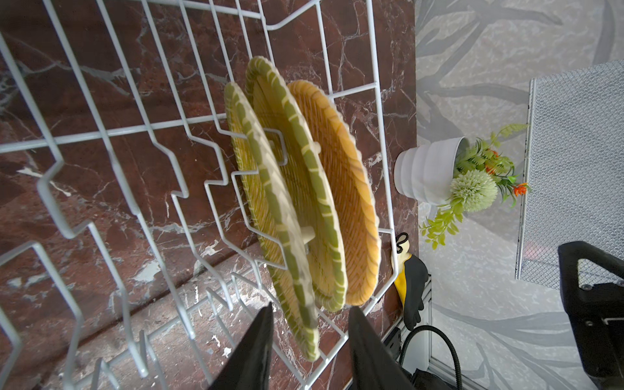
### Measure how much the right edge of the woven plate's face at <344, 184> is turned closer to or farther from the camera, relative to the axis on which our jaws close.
57° closer to the camera

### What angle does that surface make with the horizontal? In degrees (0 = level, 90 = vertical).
79°

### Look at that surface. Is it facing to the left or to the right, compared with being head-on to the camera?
to the left

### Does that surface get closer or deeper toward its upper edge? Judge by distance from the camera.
closer

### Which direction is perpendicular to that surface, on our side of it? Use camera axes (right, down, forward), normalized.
[-0.84, 0.25, -0.49]

